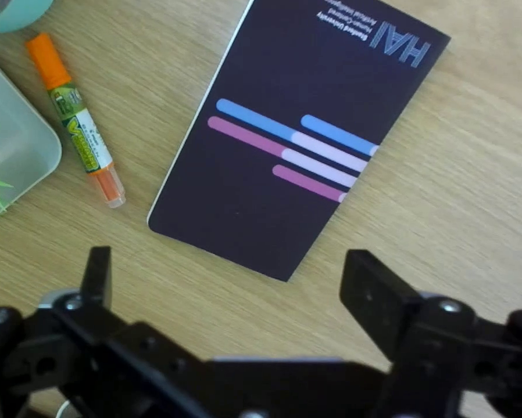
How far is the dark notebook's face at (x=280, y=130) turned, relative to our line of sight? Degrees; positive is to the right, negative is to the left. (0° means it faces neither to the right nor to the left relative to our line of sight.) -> 14
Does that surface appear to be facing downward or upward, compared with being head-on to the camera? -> downward
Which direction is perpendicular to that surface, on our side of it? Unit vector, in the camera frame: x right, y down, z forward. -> [0.19, 0.39, -0.90]
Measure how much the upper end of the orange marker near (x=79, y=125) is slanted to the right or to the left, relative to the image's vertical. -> to the left by 26°
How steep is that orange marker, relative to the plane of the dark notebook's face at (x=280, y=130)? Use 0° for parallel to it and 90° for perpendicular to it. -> 0°
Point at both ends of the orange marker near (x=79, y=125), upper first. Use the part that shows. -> (x=35, y=36) and (x=119, y=205)
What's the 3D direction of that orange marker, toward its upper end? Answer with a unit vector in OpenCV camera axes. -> [-0.30, -0.85, -0.43]
